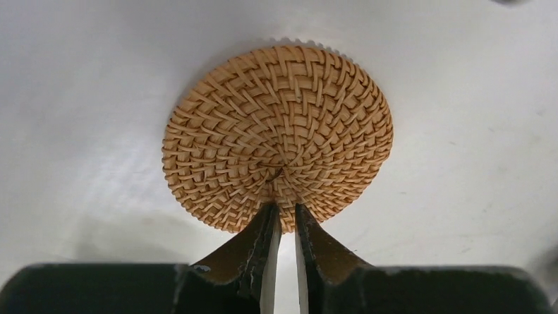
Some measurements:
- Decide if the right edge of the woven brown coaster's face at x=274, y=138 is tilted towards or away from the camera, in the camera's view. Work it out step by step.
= Normal (right, down, forward): x=0.16, y=0.57, z=-0.80
Result: Away
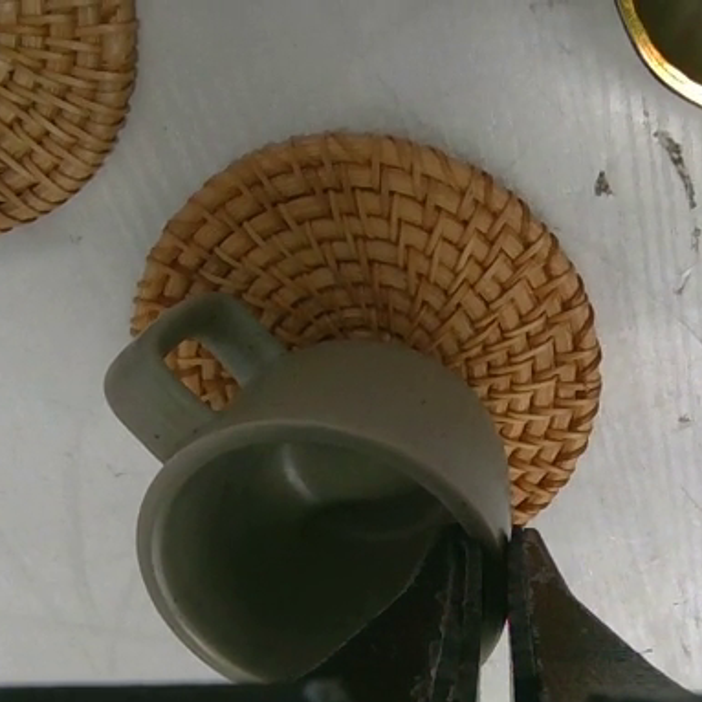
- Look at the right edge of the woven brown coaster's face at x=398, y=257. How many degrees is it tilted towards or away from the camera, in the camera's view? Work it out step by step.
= Normal (right, down, forward): x=-0.16, y=0.32, z=-0.93
Result: 6° towards
